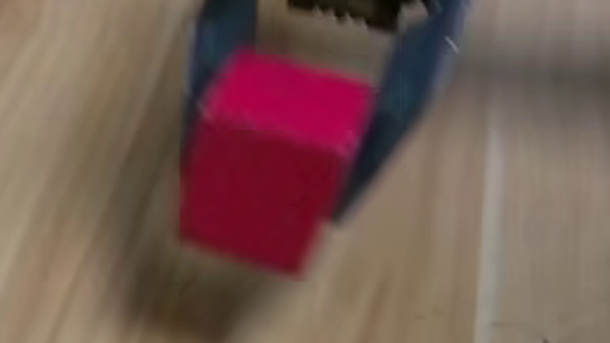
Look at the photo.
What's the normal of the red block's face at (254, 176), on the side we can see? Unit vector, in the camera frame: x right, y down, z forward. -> x=-0.31, y=0.44, z=-0.84
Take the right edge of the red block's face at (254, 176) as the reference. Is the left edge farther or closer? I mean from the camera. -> farther
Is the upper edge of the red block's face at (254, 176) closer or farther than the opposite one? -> closer
